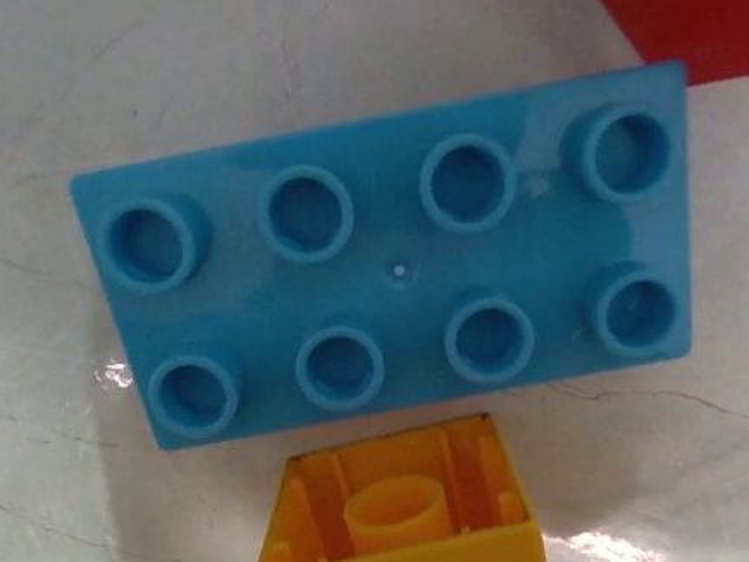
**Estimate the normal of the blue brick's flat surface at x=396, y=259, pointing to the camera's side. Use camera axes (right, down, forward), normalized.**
x=0.02, y=0.18, z=-0.98

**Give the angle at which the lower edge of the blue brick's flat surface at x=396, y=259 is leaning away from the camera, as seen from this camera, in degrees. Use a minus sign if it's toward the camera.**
9

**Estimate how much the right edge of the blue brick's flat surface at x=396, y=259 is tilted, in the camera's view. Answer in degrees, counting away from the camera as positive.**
3

